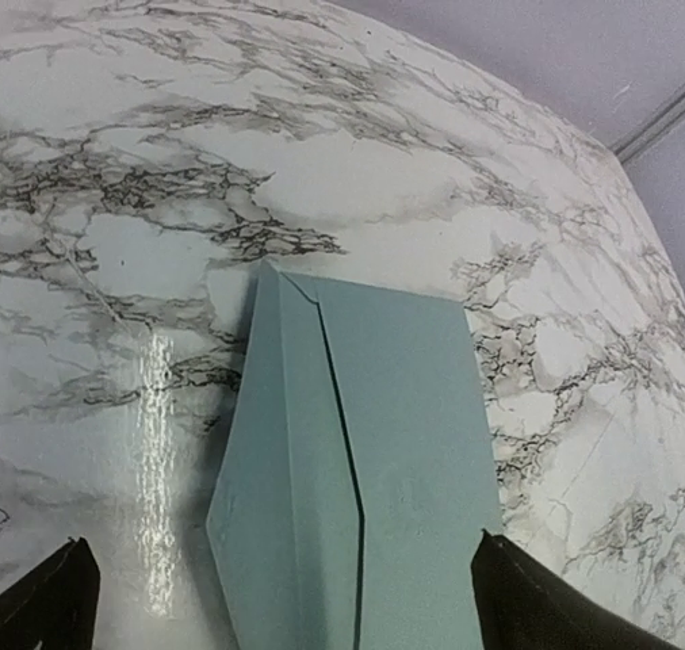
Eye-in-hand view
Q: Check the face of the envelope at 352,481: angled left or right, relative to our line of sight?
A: right
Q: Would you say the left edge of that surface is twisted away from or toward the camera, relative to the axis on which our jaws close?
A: toward
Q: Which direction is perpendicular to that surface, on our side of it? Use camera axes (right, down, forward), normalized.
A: x=0.46, y=-0.41, z=-0.78
